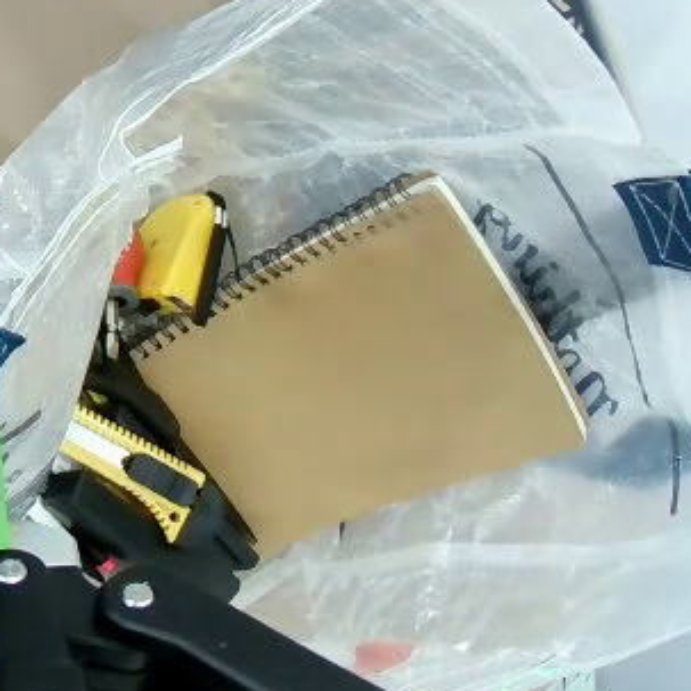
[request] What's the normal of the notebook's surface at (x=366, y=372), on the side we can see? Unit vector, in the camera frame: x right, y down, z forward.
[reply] x=-0.29, y=0.61, z=-0.74
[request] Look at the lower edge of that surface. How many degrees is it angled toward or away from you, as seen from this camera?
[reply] away from me by 41 degrees
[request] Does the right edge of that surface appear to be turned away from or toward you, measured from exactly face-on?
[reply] toward me
